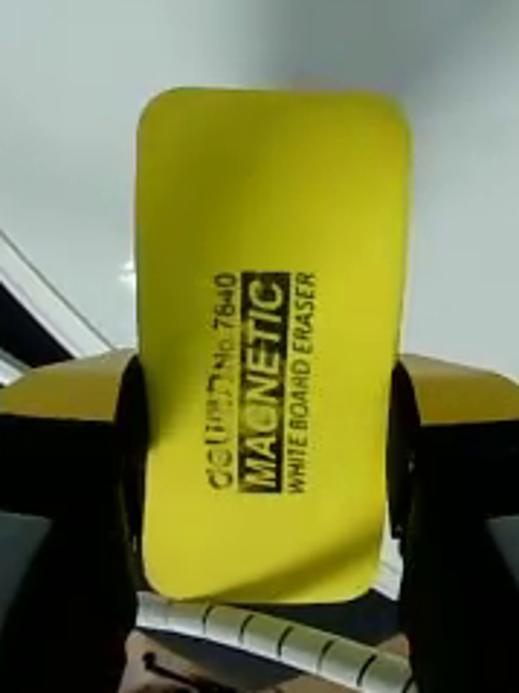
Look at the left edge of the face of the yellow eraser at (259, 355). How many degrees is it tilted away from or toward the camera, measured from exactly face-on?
1 degree toward

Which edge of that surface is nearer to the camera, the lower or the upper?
upper

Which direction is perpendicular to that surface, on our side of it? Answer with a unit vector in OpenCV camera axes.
[0.02, 0.30, -0.95]

